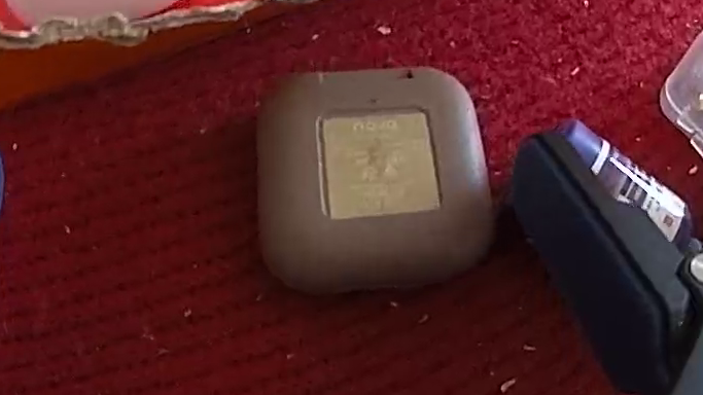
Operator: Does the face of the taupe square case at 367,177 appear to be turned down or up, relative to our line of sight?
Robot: up
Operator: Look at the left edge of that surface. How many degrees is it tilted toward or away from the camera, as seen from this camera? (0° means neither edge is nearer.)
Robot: toward by 8°
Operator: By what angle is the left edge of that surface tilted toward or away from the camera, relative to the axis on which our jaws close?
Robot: away by 2°
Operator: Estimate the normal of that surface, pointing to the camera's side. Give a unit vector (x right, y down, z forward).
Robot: (0.11, -0.29, -0.95)
